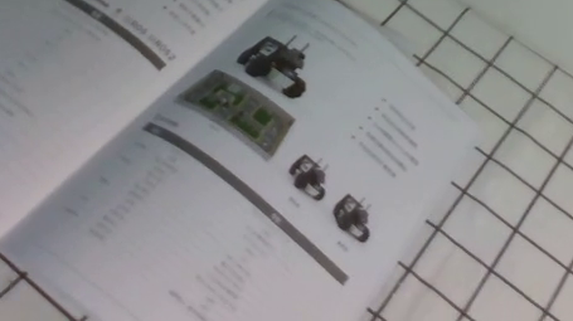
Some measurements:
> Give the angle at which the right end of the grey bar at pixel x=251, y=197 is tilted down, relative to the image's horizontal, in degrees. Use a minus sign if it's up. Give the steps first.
Ends: right x=348, y=278; left x=153, y=117
Result: 40
